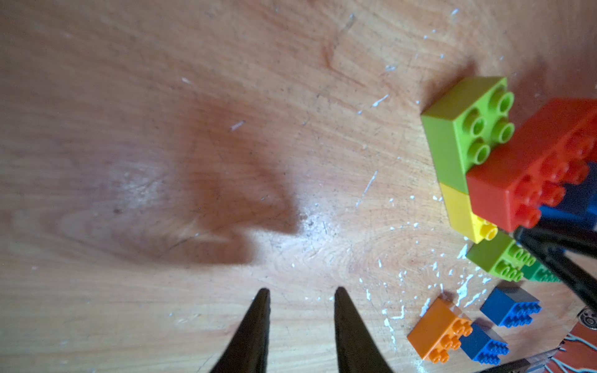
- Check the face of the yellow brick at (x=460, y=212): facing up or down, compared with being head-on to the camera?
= down
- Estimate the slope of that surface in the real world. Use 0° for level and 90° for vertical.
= 89 degrees
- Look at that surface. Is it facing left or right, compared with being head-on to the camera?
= left
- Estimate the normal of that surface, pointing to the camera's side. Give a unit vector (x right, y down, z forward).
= [-0.78, 0.62, -0.03]
